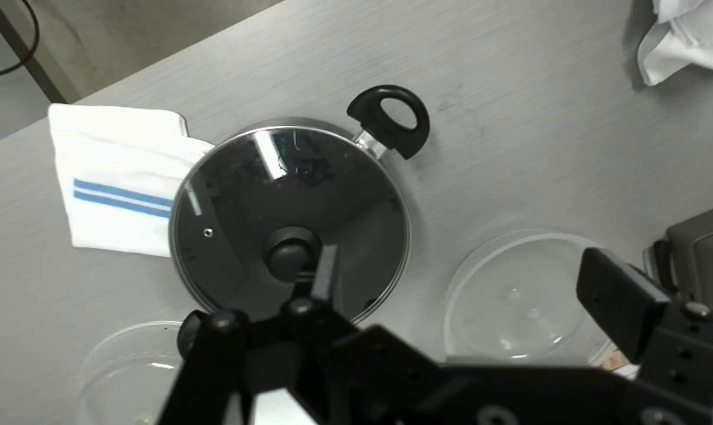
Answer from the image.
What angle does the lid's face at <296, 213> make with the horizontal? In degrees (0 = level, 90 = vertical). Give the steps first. Normal (right, down, forward): x=-0.01, y=0.39, z=-0.92
Up: x=0.04, y=0.32, z=-0.95
Result: 5°
